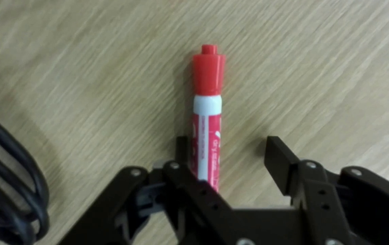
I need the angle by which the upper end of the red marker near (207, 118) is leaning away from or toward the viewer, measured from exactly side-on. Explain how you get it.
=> Ends: upper (209, 44); lower (205, 190)
Axis, lower to upper (right, down, forward): x=0.02, y=-0.97, z=-0.26
Result: Toward by 15°.
